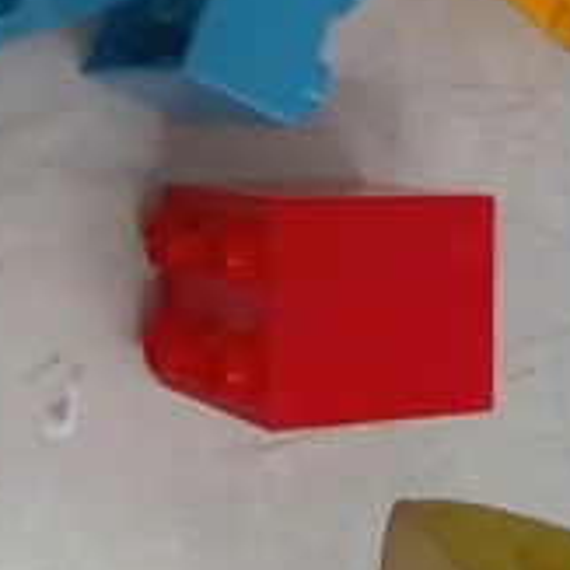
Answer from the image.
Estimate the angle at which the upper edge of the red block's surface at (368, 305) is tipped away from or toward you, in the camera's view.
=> 9 degrees toward
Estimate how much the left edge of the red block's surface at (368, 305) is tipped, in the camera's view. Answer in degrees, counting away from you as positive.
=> -36
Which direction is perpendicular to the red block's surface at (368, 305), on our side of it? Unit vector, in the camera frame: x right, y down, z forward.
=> [0.54, 0.12, -0.84]
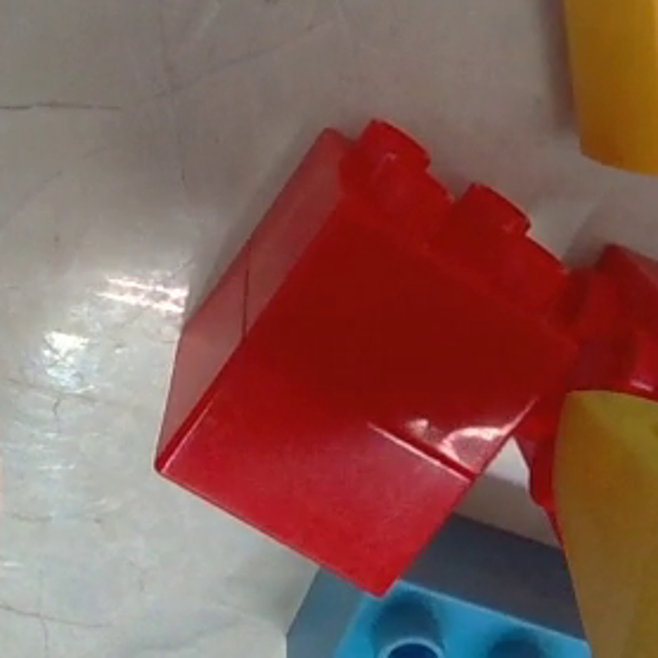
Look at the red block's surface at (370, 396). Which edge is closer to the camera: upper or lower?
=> upper
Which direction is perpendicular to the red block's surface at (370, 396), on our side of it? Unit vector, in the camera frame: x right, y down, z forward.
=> [0.02, 0.46, -0.89]
